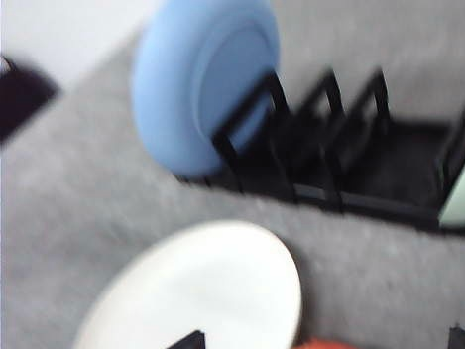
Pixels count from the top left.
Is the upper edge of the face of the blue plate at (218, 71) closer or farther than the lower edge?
closer
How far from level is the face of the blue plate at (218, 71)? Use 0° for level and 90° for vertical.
73°
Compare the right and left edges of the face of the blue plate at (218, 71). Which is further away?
right
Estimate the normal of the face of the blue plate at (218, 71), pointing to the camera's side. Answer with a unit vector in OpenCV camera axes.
(0.78, 0.33, -0.53)
